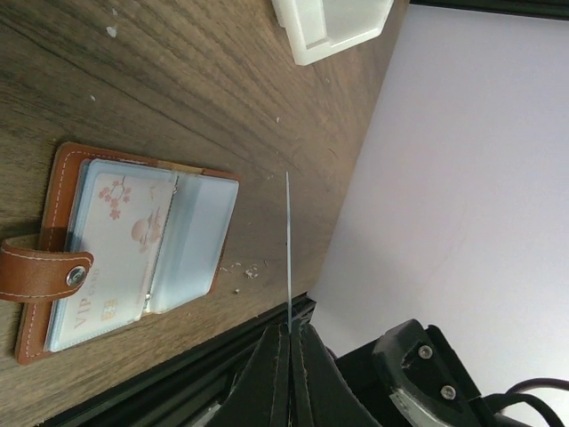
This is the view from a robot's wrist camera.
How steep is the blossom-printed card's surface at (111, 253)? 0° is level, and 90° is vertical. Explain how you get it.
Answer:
Normal (right, down, forward): [0.89, 0.30, -0.34]
Up: [0.89, 0.30, -0.33]
Result: 0 degrees
